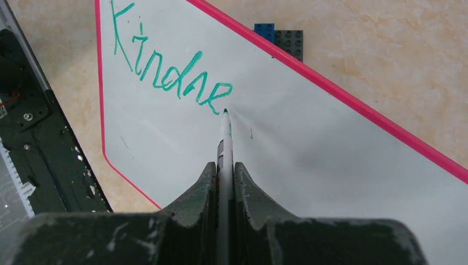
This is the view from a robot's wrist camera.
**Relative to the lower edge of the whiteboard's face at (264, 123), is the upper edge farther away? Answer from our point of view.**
No

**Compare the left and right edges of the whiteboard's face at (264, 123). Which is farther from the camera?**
The left edge

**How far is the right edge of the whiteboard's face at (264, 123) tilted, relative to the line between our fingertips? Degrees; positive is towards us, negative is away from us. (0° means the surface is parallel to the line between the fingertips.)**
31

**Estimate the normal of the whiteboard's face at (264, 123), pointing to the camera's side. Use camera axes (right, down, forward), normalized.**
[-0.51, 0.46, -0.73]

